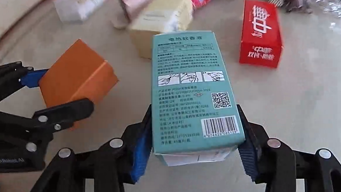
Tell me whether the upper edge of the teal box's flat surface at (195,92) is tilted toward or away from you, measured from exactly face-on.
Away.
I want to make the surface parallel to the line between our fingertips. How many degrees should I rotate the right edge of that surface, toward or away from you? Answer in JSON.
{"turn": "none", "degrees": 0}
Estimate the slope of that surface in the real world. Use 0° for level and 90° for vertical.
5°.
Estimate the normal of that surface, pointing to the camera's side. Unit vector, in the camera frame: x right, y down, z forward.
[-0.10, -0.51, -0.85]
